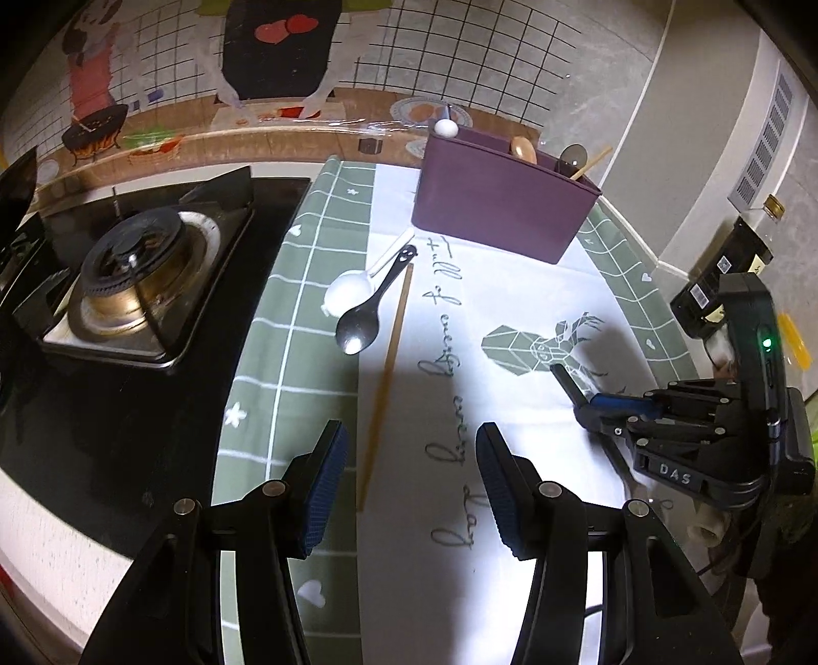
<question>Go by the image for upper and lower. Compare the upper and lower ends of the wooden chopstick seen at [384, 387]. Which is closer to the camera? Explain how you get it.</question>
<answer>Ends: lower [359, 512]; upper [411, 263]
Axis, upper to lower (right, down, forward): [-0.13, 0.75, -0.65]
Result: the lower end</answer>
